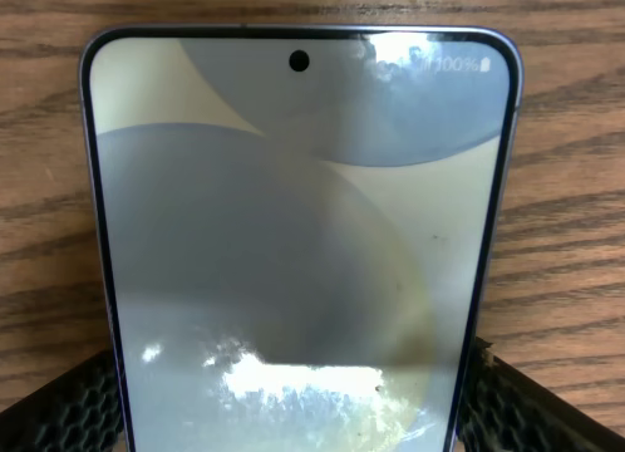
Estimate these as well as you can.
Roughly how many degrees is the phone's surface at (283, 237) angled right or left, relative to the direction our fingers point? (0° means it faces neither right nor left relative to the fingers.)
0°
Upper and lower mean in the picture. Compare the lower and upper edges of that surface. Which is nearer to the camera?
the upper edge
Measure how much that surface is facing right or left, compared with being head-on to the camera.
0°
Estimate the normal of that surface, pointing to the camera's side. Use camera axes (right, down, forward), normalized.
(0.07, 0.31, -0.95)
